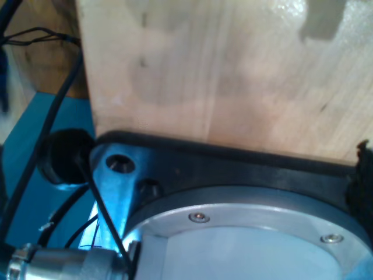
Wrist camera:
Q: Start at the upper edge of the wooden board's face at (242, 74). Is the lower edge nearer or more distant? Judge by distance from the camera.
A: more distant
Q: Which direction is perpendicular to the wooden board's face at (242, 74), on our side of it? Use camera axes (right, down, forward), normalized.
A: (-0.11, 0.71, -0.69)
